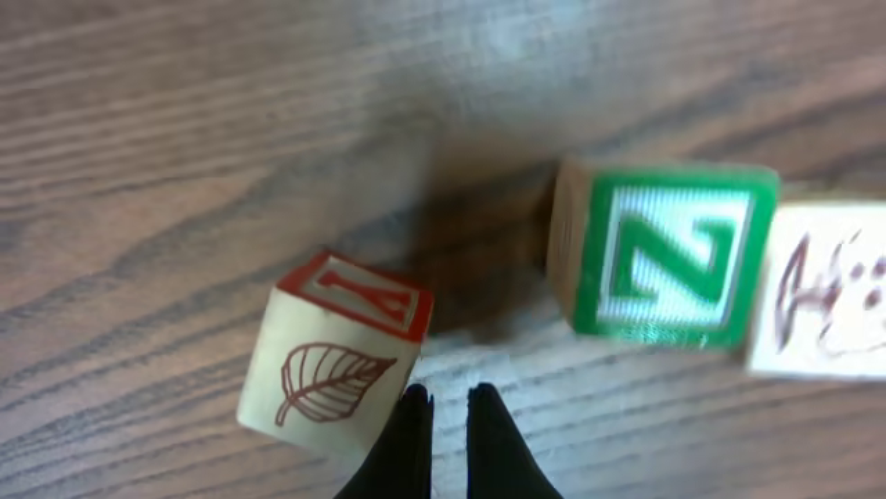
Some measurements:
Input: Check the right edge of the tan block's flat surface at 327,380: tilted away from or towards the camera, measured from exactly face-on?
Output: towards the camera
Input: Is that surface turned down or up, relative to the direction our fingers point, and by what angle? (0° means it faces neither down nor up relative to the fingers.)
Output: 21 degrees up
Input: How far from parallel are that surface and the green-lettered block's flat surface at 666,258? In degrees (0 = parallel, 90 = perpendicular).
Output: 9 degrees
